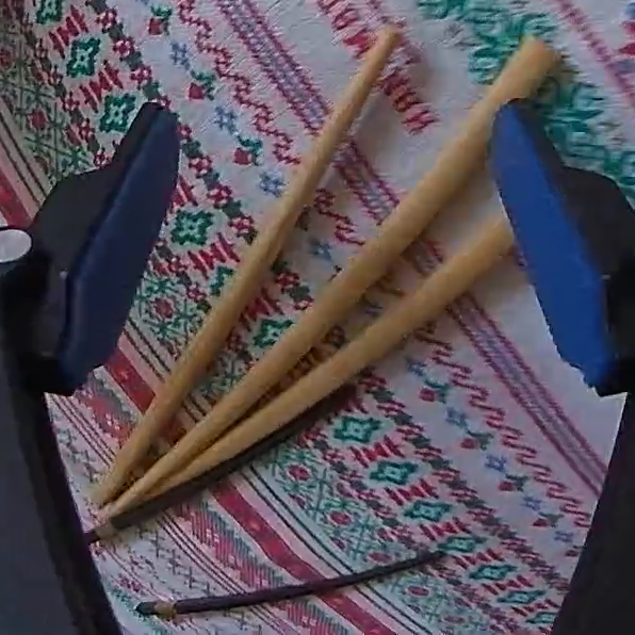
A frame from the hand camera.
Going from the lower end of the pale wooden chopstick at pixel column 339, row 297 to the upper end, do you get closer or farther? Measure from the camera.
Closer.
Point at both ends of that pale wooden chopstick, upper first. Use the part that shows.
column 544, row 43 and column 108, row 519
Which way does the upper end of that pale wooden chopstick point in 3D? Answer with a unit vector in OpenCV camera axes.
x=0.51, y=-0.58, z=-0.63
